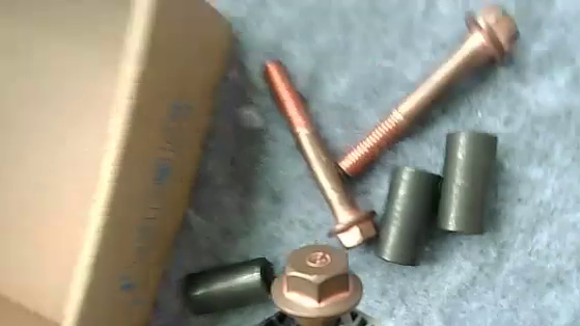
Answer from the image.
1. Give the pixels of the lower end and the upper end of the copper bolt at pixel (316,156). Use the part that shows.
(362,243) and (267,62)
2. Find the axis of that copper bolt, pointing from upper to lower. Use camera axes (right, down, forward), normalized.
(0.45, 0.87, -0.22)
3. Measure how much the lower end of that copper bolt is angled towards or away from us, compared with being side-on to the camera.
Towards us by 12 deg.
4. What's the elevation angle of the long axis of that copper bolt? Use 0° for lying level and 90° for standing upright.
4 deg.
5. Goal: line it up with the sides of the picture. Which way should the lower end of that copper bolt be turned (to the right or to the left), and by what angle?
Turn it to the left by 28 deg.
